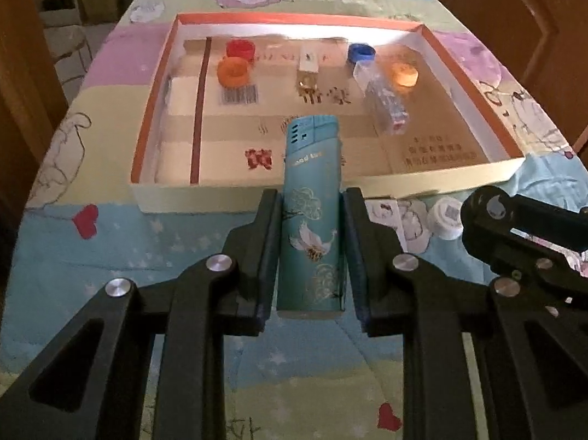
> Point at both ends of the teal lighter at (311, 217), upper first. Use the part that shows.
(313, 115) and (310, 318)
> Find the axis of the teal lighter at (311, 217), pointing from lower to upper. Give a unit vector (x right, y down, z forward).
[0.04, -0.96, 0.28]
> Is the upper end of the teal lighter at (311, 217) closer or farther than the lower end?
farther
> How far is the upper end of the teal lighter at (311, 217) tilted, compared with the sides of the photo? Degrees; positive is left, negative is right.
-1
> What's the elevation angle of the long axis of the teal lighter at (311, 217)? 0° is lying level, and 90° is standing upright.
13°
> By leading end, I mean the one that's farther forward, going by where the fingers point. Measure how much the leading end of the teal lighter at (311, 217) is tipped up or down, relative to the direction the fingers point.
up by 40°
